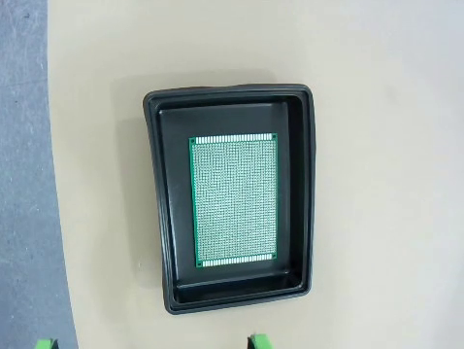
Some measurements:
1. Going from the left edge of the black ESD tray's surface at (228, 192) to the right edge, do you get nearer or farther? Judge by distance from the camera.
farther
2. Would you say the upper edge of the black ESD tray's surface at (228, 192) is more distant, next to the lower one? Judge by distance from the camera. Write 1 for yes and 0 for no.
0
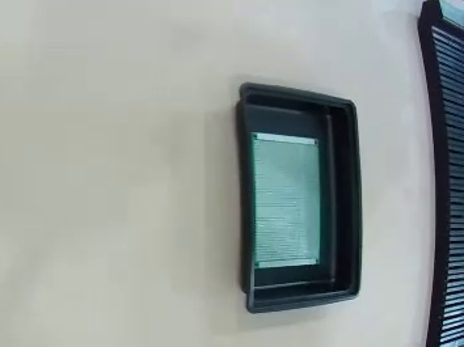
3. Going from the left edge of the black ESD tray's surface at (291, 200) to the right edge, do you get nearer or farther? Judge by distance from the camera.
farther
